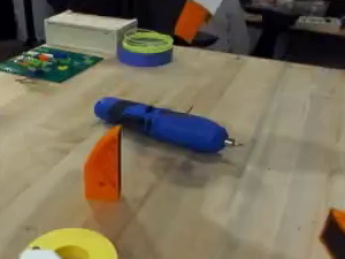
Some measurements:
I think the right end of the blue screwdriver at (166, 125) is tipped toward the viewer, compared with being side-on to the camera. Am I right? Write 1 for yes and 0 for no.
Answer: 1
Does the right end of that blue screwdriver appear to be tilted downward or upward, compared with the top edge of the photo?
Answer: down
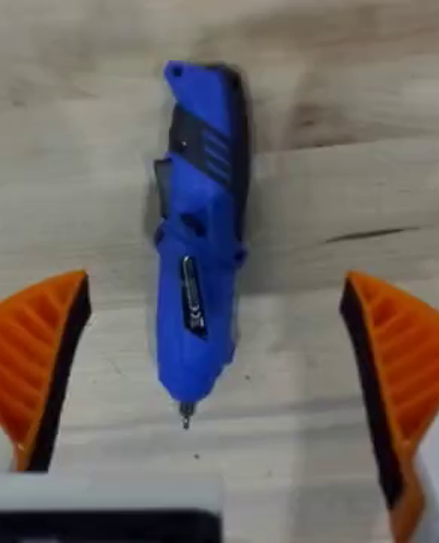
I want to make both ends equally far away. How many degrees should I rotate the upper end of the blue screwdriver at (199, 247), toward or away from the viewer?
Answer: turn it 7 deg away from the viewer
